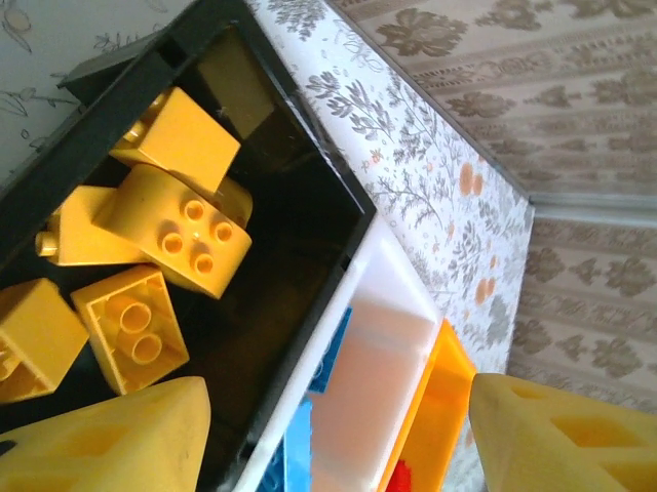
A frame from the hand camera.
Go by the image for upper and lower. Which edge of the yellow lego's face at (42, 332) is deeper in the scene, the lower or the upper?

upper

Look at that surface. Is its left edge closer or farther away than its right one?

closer

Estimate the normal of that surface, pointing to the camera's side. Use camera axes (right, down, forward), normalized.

x=0.97, y=-0.21, z=-0.13

